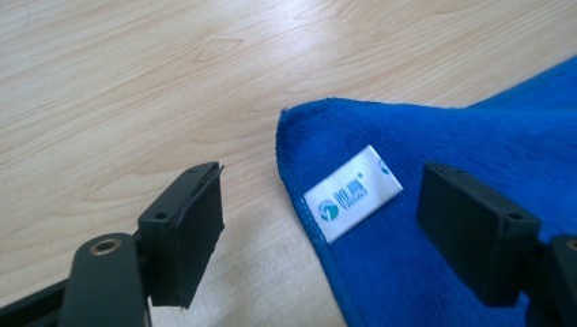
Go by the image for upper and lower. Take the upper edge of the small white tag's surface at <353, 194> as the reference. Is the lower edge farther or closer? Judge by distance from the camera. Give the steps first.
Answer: Normal (right, down, forward): x=-0.08, y=-0.40, z=-0.91
Result: closer
